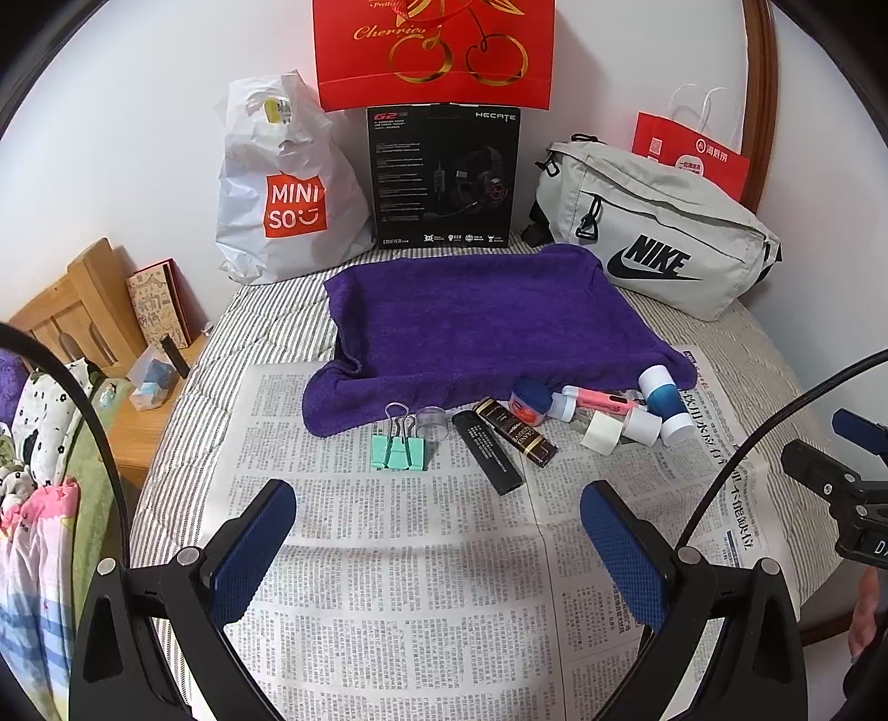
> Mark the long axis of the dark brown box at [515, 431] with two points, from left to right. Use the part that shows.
[478, 402] and [551, 460]
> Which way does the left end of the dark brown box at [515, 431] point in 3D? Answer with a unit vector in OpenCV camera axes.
[-0.67, -0.51, 0.54]
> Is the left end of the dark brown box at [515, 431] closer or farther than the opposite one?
farther
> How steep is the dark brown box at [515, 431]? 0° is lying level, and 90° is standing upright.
0°
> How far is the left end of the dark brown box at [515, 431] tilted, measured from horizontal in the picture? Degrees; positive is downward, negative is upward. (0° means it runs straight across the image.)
-39
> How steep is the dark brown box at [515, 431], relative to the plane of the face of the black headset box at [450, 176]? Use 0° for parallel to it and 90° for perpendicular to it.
51°
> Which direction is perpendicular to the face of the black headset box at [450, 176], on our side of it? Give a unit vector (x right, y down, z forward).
[0.06, 0.71, -0.70]
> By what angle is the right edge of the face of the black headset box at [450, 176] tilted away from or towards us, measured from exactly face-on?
away from us by 5°
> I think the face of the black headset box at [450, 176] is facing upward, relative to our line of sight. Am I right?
no
